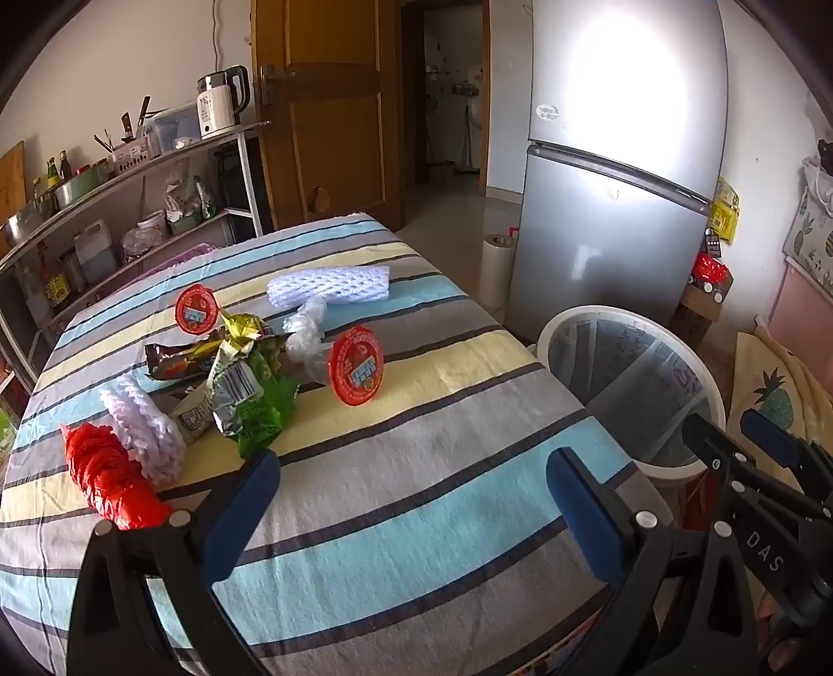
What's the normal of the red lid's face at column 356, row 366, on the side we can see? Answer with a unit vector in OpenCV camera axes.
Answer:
[0.84, 0.02, -0.55]
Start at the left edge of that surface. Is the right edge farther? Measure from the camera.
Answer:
yes
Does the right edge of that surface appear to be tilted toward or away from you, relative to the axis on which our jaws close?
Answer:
away from me
